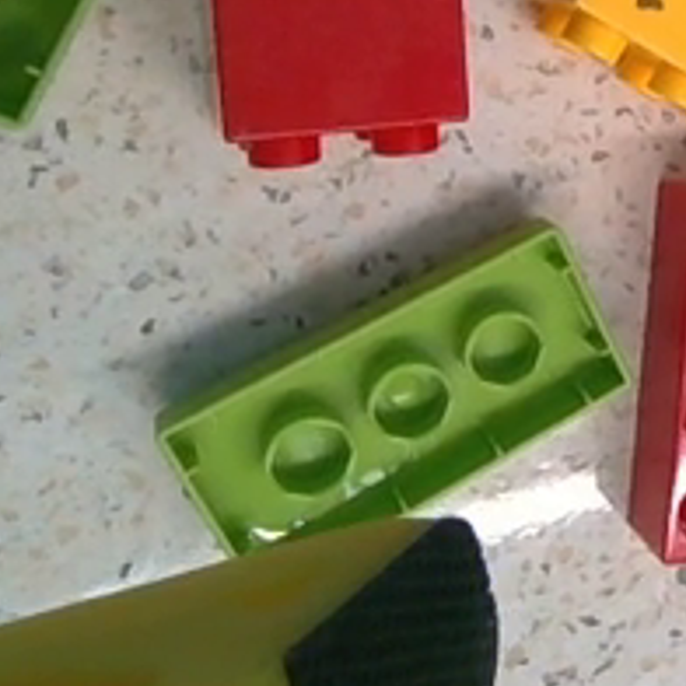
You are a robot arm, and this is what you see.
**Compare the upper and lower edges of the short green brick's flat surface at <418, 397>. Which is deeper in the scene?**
lower

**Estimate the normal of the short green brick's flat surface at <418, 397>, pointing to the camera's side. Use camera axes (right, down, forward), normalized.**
x=0.16, y=0.29, z=-0.95

